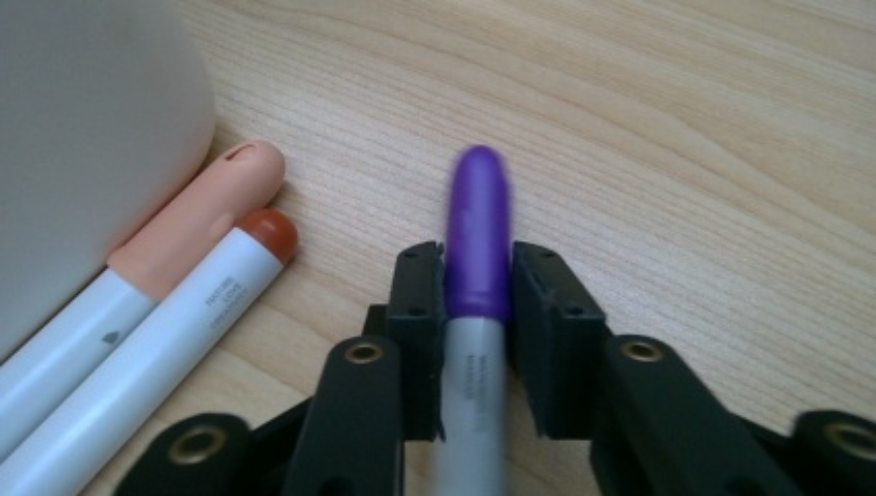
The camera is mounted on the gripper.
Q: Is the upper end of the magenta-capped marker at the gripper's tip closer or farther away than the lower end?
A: Farther away
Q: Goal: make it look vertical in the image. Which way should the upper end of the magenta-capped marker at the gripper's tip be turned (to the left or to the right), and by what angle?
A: Turn it 2° left
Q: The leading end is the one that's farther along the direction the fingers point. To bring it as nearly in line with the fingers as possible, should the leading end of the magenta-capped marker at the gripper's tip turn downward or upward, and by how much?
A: Turn it 45° down
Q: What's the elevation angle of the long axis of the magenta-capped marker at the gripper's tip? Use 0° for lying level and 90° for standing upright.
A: 4°
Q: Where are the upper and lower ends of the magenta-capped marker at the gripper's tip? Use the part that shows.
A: 481,147 and 474,319
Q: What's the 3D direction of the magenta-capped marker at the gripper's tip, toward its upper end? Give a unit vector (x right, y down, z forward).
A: [0.08, -0.89, 0.46]
